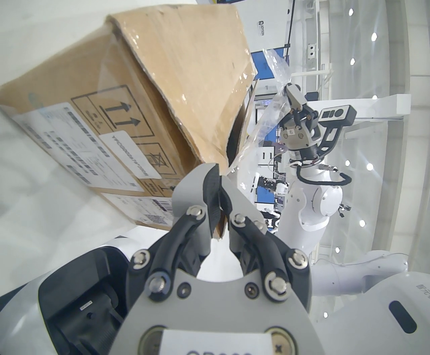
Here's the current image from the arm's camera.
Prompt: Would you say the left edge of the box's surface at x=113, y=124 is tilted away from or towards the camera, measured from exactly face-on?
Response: Away.

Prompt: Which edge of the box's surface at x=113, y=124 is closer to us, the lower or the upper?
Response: Upper.

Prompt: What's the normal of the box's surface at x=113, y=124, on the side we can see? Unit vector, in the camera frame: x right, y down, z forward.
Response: x=-0.24, y=0.74, z=-0.62

